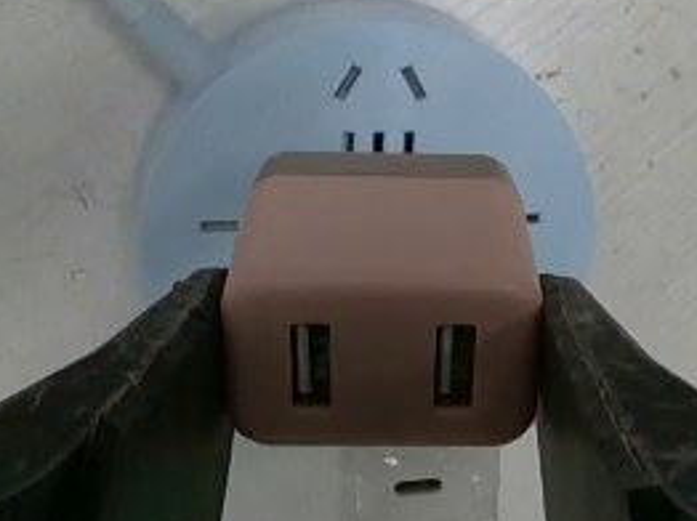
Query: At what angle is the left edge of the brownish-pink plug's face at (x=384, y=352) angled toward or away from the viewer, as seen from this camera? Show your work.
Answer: Normal (right, down, forward): x=-0.05, y=0.40, z=-0.91
Result: 1° away
